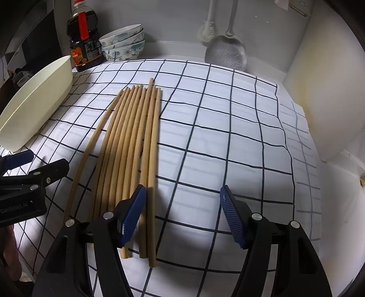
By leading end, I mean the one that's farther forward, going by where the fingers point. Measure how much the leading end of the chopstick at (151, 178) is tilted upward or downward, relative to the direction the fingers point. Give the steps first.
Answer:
Ends: upper (159, 88); lower (152, 267)
Axis, lower to upper (right, down, forward): (-0.05, -0.83, 0.55)
Fingers: (0.00, -0.21, 0.98)
Result: Up by 45 deg
